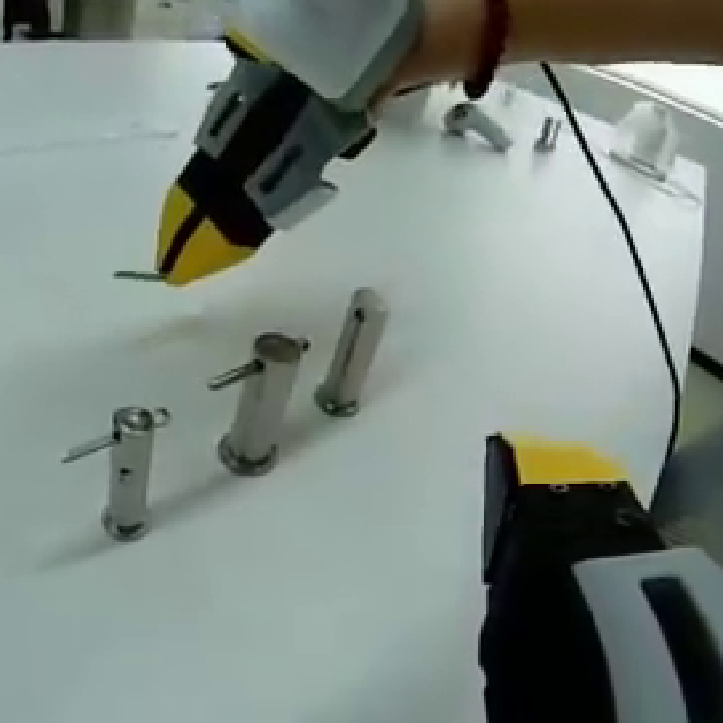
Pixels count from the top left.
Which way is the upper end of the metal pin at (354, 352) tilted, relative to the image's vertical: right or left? Right.
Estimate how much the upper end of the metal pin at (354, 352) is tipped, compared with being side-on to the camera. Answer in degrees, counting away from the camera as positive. -35
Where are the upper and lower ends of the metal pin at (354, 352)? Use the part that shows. (374, 290) and (332, 414)
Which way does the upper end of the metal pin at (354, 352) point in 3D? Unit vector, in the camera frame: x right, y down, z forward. [0.26, -0.77, -0.58]
